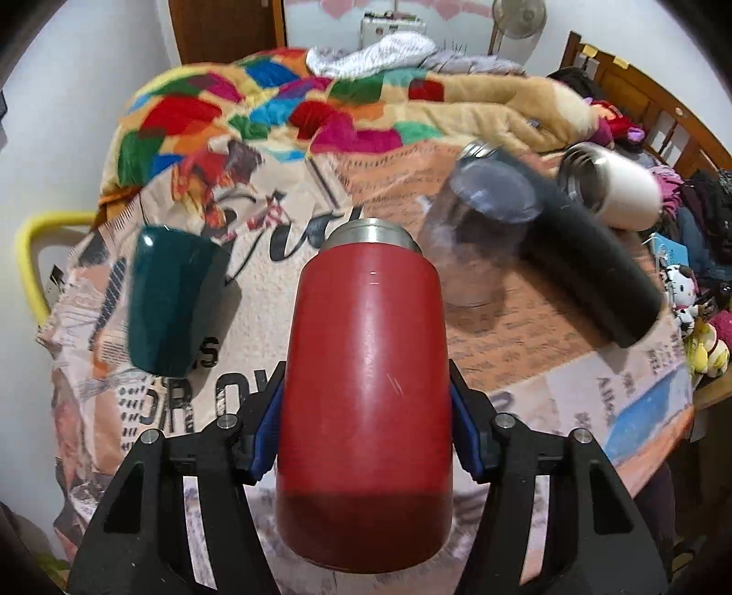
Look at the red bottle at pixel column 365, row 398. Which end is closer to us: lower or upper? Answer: Lower.
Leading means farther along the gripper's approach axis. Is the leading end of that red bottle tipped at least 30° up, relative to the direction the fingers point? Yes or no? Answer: Yes.
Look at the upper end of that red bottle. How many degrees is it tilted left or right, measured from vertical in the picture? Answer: 3° right.
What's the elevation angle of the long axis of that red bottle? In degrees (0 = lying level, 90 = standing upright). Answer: 4°.
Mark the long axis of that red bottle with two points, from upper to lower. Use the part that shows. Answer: column 373, row 219 and column 356, row 572
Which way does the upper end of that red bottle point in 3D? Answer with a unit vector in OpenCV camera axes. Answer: [0.05, -0.87, 0.49]
